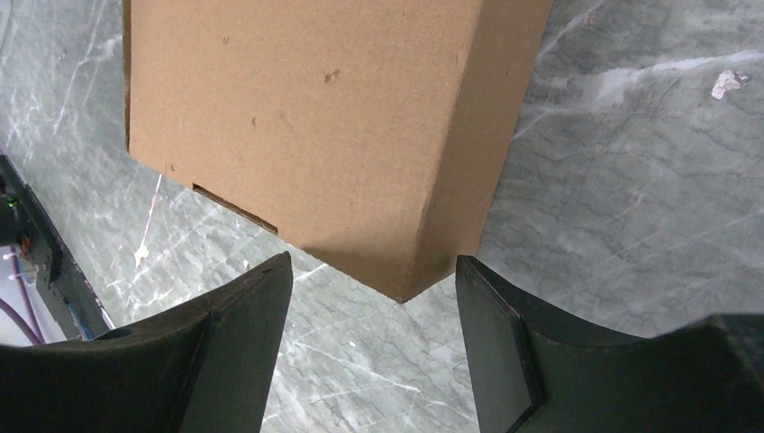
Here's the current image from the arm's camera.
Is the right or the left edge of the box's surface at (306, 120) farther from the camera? left
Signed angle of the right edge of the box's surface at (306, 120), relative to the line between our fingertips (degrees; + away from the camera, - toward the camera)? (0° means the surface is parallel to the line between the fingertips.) -32
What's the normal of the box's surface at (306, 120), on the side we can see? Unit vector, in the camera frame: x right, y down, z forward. x=-0.56, y=0.15, z=-0.82
